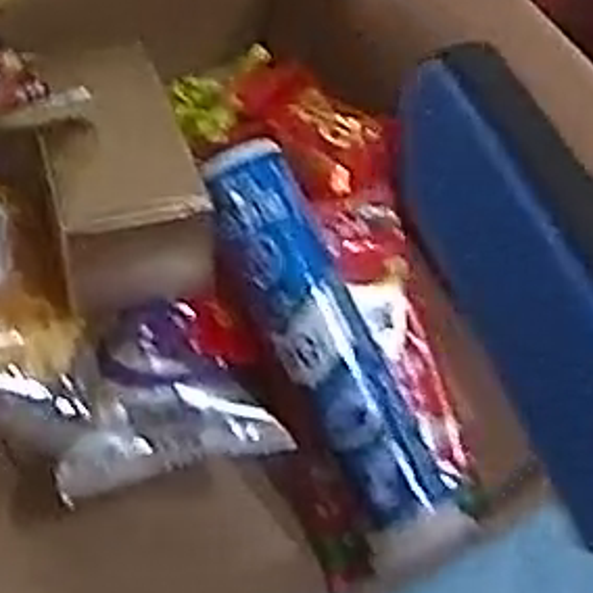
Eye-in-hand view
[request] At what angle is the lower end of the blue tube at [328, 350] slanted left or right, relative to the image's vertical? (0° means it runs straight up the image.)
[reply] right by 27°
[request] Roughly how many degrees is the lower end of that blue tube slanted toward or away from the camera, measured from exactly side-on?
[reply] toward by 3°
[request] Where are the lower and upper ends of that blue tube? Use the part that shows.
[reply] [429, 548] and [224, 151]
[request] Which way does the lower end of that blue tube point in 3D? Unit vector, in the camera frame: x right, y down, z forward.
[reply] (0.46, 0.88, -0.11)
